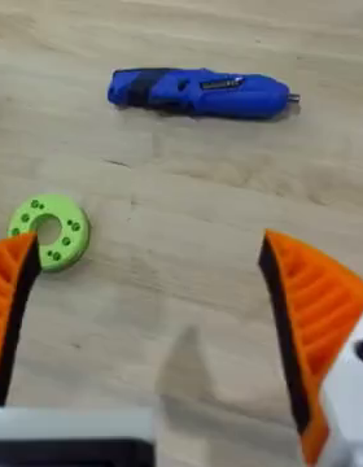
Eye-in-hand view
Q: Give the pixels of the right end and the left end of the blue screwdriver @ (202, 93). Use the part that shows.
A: (299, 102) and (108, 84)
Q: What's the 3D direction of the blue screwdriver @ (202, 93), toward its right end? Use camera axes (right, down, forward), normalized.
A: x=0.97, y=0.17, z=-0.16
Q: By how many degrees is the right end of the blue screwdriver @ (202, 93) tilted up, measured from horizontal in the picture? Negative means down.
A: -5
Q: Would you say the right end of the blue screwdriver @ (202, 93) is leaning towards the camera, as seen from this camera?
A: yes
